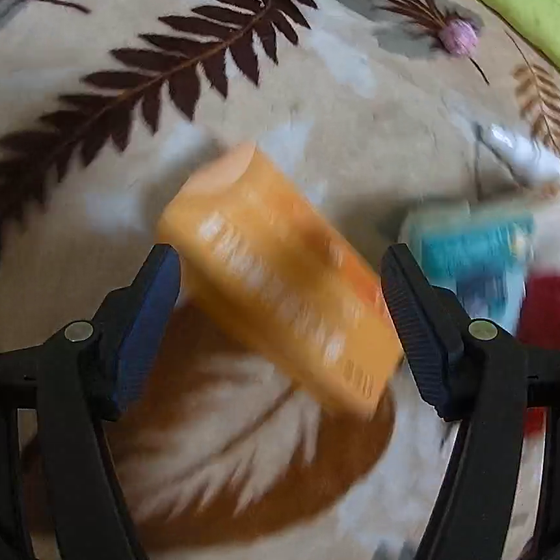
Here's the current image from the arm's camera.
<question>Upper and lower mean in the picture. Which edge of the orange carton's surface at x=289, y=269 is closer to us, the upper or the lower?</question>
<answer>The lower edge.</answer>
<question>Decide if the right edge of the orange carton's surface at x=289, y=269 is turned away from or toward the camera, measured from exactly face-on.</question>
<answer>Away from the camera.</answer>
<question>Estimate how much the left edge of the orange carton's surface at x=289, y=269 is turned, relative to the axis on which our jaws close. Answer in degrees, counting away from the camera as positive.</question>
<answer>-24</answer>
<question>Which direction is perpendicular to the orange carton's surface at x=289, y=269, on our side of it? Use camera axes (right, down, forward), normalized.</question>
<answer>[0.41, -0.16, -0.90]</answer>
